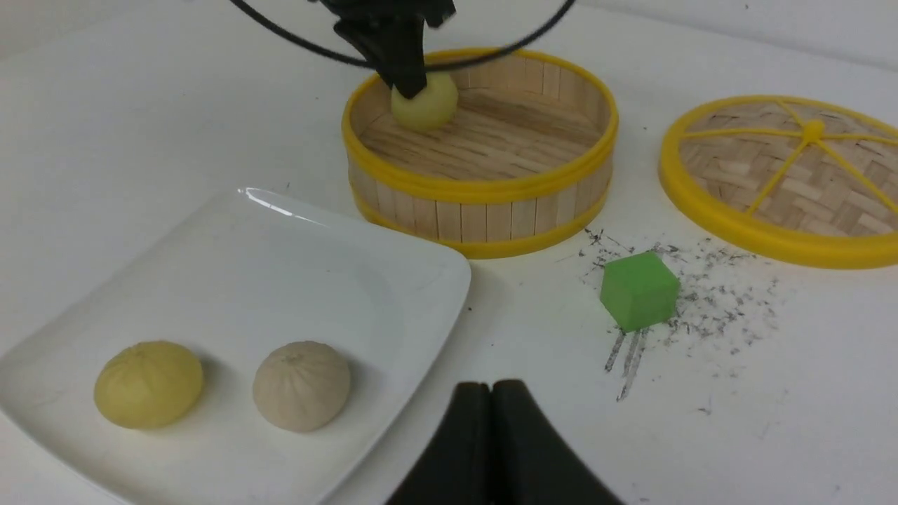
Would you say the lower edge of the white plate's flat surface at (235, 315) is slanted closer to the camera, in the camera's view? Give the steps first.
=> Normal (right, down, forward): [-0.07, -0.74, -0.67]
Result: Yes.
